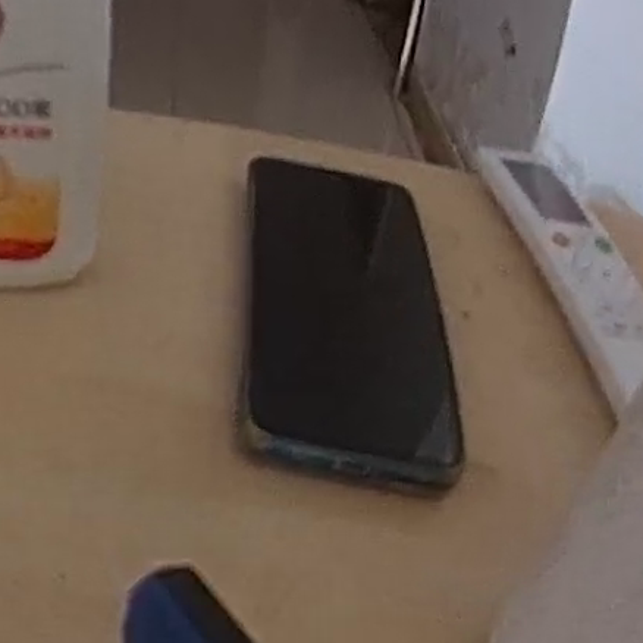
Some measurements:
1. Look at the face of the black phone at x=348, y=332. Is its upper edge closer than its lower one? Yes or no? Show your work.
Normal (right, down, forward): [0.25, -0.76, -0.60]
Result: No.
